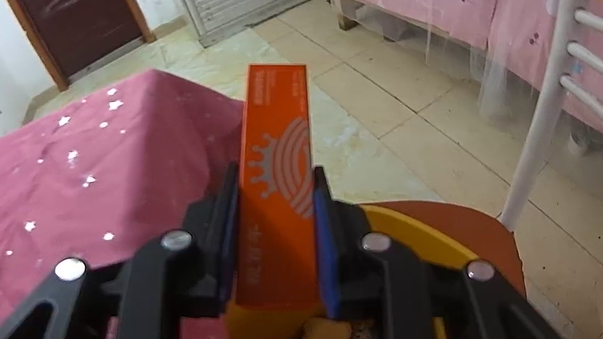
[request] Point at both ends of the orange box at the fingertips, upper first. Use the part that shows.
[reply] x=275, y=64 and x=276, y=309
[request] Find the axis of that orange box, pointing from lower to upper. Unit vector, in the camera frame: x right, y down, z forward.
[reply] (-0.04, -0.90, 0.43)
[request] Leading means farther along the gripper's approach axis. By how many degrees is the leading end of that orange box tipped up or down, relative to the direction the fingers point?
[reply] Up by 38°
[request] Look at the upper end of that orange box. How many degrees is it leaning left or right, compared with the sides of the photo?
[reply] 0°
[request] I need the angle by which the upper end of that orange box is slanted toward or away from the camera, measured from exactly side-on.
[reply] Away by 26°
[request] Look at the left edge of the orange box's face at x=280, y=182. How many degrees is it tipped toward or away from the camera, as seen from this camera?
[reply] Toward by 1°
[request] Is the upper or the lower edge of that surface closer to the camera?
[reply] Lower
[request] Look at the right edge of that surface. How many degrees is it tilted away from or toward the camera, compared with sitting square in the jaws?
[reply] 0°
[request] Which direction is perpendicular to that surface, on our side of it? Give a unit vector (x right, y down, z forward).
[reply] (0.07, -0.42, -0.90)
